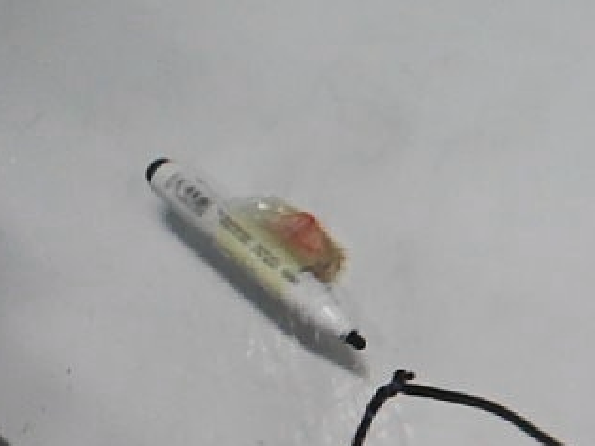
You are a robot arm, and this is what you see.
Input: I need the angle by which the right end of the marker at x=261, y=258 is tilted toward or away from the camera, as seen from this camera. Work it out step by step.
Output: Ends: right x=363, y=346; left x=151, y=163
Axis, left to right (right, down, forward): (0.61, 0.51, -0.61)
Result: 38° toward the camera
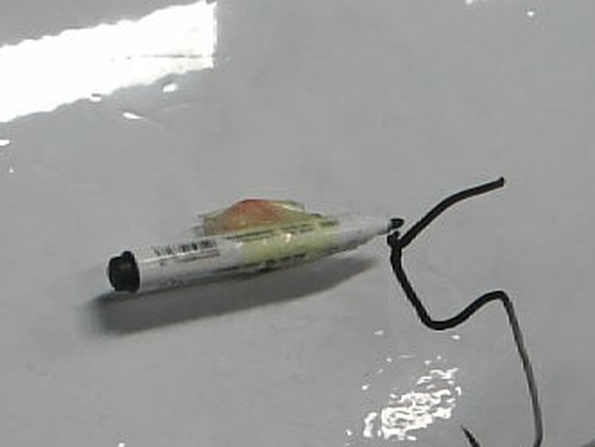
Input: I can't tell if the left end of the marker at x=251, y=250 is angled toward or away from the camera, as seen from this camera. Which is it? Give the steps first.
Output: Ends: left x=108, y=278; right x=402, y=220
Axis, right to left (right, down, forward): (-0.85, 0.15, -0.51)
Result: toward the camera
